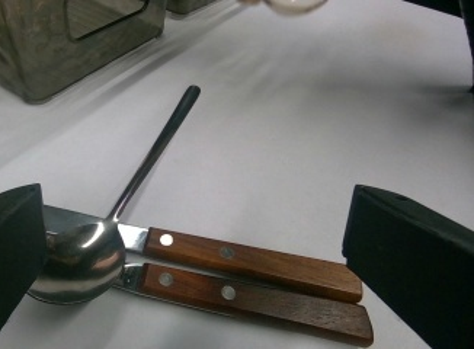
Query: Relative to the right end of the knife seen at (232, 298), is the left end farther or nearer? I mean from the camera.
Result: Nearer.
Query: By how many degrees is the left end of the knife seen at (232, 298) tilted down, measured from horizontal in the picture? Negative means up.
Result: -13
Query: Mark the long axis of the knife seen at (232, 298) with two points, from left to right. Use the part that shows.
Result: (117, 271) and (372, 330)
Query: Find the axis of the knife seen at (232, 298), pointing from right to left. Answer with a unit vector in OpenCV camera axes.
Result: [-0.96, -0.22, -0.18]
